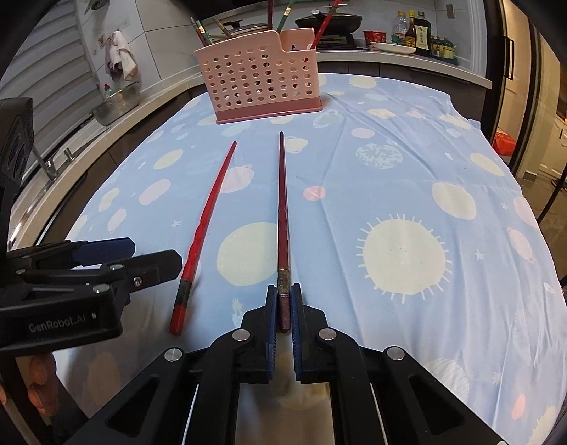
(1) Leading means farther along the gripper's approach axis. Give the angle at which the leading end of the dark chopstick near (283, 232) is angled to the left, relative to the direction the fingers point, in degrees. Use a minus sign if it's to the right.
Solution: 1
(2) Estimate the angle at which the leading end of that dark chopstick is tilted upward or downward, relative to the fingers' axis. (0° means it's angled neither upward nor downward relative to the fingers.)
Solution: 36° upward.
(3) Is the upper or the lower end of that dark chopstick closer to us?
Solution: The lower end.
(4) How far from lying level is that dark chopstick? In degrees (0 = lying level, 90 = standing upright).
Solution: 1°.
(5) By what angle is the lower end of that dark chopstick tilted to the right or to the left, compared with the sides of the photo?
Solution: 1° to the right.
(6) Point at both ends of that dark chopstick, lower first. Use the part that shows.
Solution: (285, 332) and (281, 131)
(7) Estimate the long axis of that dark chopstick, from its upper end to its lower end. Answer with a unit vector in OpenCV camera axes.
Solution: [0.01, 0.73, -0.68]
